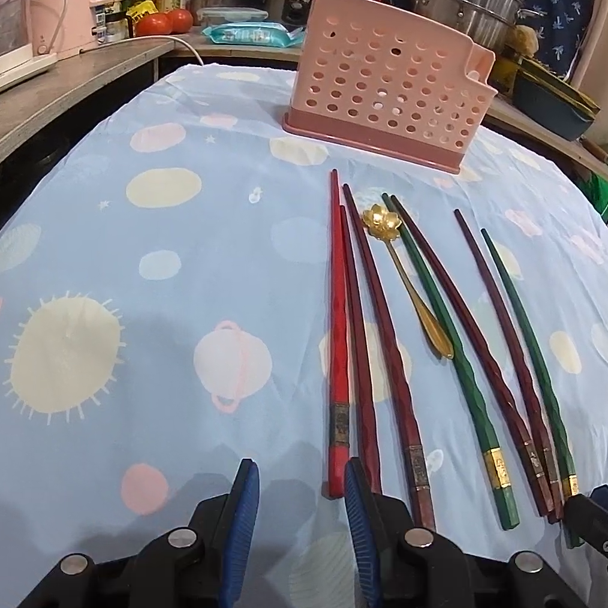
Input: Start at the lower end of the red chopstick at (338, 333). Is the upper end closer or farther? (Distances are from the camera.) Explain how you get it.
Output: Ends: upper (334, 169); lower (338, 498)
Axis, lower to upper (right, down, forward): (0.04, -0.75, 0.66)
Result: farther
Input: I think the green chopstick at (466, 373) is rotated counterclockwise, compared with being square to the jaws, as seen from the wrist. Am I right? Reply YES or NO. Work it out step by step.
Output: Ends: upper (400, 225); lower (511, 528)
Axis, lower to upper (right, down, forward): (-0.14, -0.76, 0.63)
Fingers: (-0.02, -0.09, 1.00)
Result: YES
